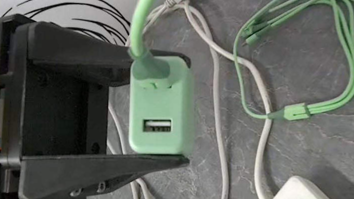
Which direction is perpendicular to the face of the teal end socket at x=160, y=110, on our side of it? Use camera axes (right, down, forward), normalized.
[-0.13, -0.08, -0.99]
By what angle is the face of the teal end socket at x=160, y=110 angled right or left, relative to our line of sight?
10° left
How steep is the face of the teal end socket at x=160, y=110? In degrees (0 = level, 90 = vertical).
43°
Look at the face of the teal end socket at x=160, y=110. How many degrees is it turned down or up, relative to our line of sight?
3° up
